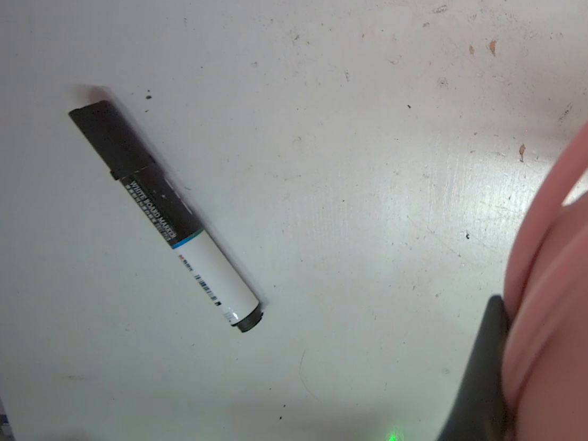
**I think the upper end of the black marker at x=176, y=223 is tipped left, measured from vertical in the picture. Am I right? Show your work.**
Ends: upper x=85, y=105; lower x=255, y=326
Result: Yes.

